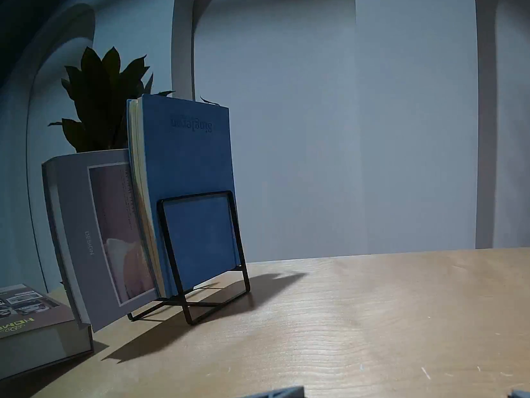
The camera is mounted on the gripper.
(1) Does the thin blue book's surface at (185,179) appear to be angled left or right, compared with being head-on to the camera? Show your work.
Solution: Normal (right, down, forward): x=0.85, y=-0.02, z=-0.52
Result: Right.
